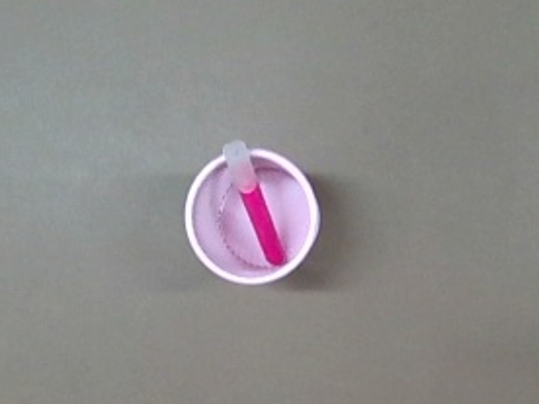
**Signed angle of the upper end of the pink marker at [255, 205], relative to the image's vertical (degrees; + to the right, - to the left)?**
-21

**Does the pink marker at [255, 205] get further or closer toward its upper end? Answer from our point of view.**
closer

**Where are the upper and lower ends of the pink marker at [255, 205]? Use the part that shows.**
[231, 142] and [278, 265]

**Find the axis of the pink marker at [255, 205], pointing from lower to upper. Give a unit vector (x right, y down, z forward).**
(-0.23, -0.63, -0.74)

